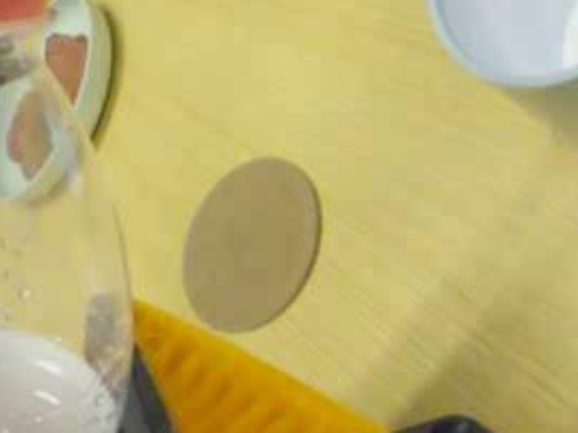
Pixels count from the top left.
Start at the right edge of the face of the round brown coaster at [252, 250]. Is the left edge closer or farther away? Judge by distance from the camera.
Farther away.
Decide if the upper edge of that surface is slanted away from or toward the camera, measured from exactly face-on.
Away from the camera.
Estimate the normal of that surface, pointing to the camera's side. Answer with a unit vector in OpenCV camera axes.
[-0.73, -0.26, -0.63]
